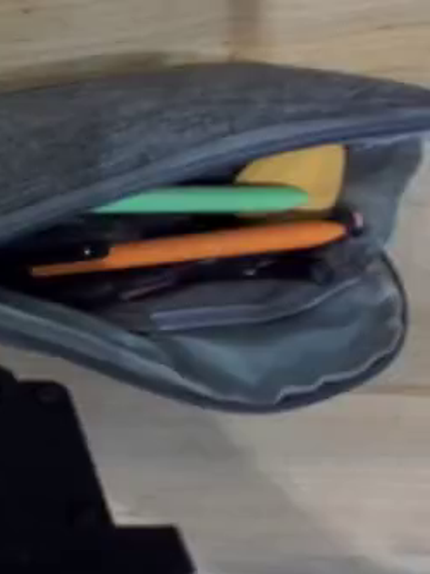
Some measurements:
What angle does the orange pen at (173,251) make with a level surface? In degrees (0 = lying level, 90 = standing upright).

2 deg

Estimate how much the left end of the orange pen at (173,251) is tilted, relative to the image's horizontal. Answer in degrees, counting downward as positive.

8

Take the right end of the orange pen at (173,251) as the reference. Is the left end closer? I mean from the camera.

Yes

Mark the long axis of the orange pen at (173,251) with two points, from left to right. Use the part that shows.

(30,272) and (346,227)

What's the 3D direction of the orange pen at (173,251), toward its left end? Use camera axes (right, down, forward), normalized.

x=-0.95, y=0.14, z=-0.29

